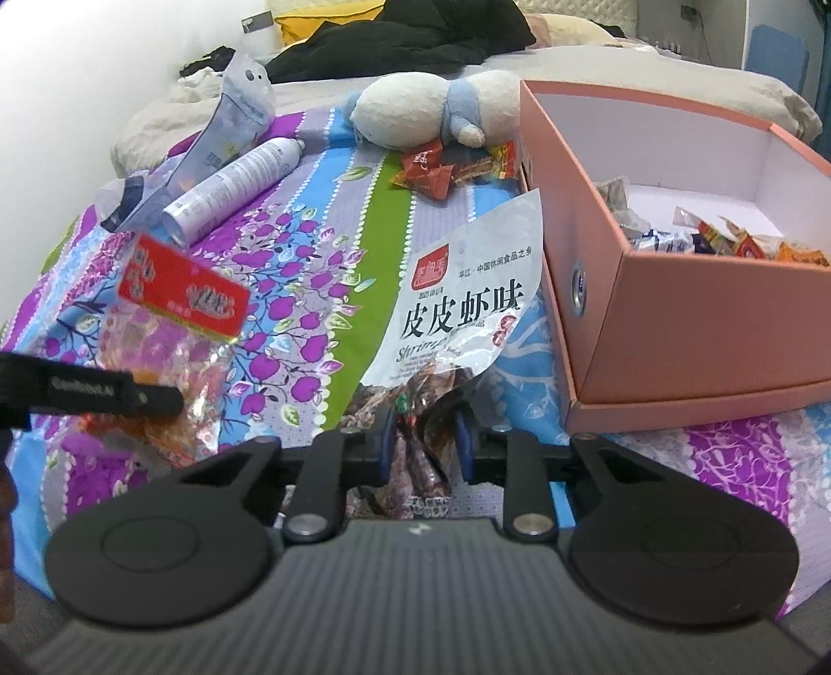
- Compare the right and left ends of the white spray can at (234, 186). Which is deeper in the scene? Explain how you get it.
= Ends: left (169, 236); right (303, 141)
Axis, right to left (right, down, forward): [-0.49, 0.70, -0.52]
Result: the right end
